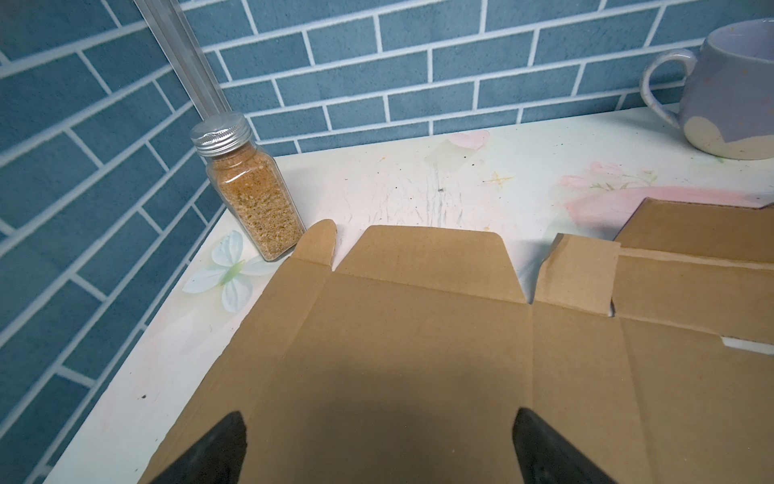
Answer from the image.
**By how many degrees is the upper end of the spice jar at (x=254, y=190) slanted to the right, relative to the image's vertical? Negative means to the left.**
-30

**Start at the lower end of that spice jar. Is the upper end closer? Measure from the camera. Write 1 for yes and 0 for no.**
1

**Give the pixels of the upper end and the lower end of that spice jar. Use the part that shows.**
(x=212, y=116) and (x=289, y=251)

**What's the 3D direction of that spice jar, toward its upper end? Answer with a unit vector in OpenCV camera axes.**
(-0.21, -0.75, -0.62)

